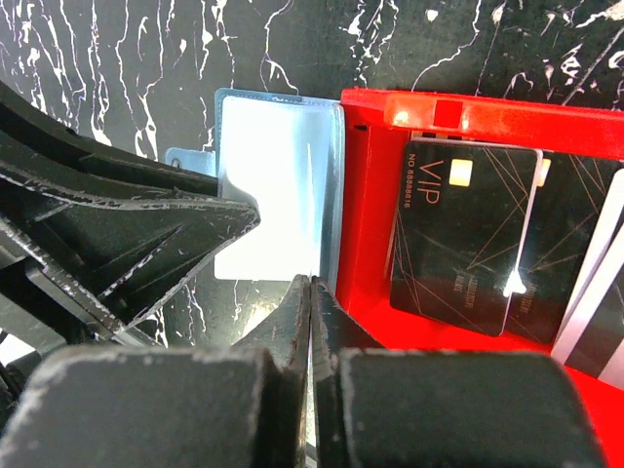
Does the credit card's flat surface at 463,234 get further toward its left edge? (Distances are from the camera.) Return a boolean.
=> true
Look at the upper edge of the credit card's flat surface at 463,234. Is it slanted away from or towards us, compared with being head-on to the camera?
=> towards us
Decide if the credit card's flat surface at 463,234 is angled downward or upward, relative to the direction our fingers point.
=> upward
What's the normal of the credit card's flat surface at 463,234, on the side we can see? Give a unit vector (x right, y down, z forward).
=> x=-0.51, y=0.28, z=-0.81
